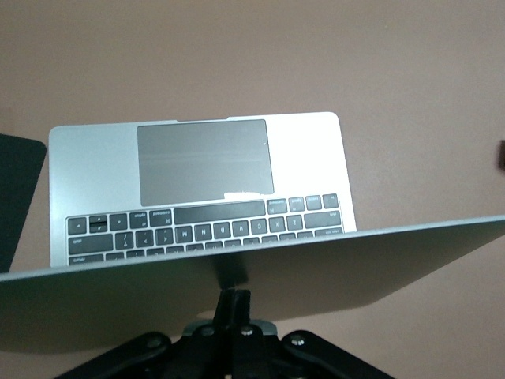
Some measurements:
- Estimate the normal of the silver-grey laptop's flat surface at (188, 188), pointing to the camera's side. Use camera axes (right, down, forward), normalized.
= (0.13, -0.19, -0.97)
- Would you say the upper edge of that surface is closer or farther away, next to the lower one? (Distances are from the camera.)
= farther away
